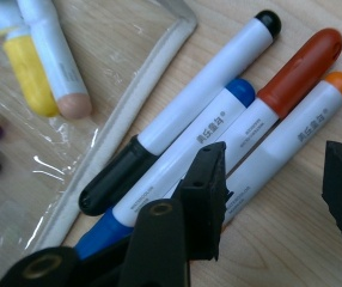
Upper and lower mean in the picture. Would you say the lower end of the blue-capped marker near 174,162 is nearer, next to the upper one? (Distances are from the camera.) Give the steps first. Ends: lower 83,258; upper 248,83
Axis, upper to lower (right, down, forward): (-0.65, 0.72, 0.25)
Result: no
